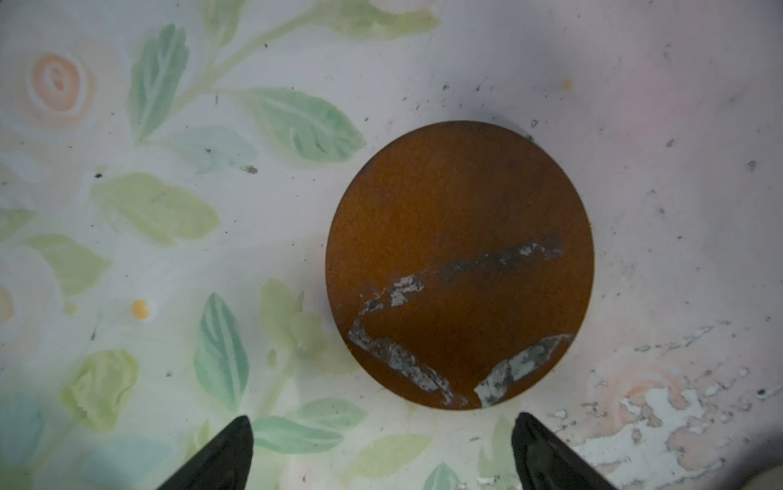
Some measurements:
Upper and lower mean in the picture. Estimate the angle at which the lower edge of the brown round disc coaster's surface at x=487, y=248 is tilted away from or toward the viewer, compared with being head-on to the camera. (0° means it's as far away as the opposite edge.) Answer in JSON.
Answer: {"direction": "toward", "degrees": 1}
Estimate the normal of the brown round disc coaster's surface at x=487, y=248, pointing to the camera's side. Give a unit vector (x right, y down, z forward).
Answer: (0.06, -0.02, -1.00)
